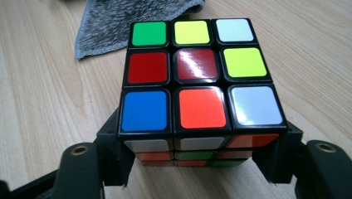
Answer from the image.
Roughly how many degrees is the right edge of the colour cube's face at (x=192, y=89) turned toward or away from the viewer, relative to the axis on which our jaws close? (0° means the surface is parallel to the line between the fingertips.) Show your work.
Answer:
Normal (right, down, forward): [-0.03, -0.46, -0.89]
Line between the fingertips: [1.00, 0.01, 0.01]
Result: 2° toward
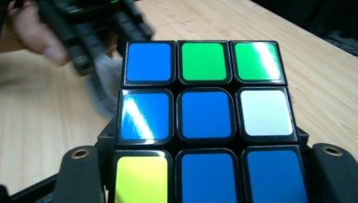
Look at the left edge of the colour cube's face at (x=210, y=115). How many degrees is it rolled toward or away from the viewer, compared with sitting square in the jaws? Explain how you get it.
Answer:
Normal (right, down, forward): [-0.01, -0.31, -0.95]
Line between the fingertips: [1.00, 0.01, 0.01]
Result: 1° away
